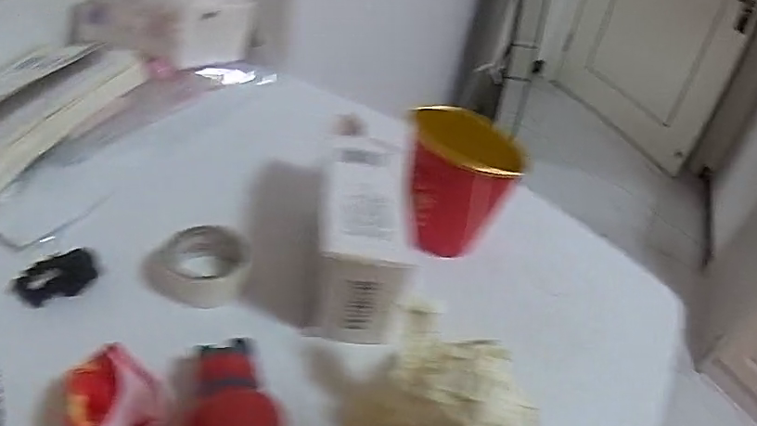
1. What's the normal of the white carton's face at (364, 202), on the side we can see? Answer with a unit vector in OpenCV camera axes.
[0.24, -0.76, -0.60]
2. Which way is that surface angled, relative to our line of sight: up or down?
Up.
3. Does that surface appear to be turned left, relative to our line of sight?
No.
